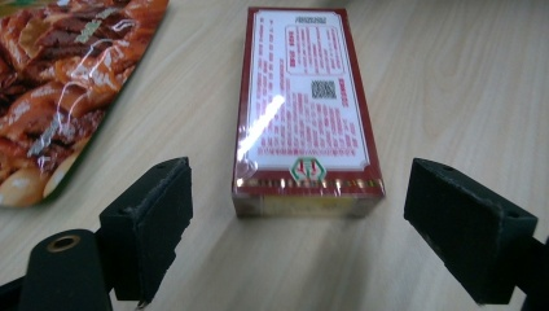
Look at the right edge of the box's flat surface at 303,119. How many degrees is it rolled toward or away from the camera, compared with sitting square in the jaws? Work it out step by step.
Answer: Normal (right, down, forward): (0.02, -0.50, -0.87)
Line between the fingertips: (1.00, 0.00, 0.00)
Result: away from the camera by 1°
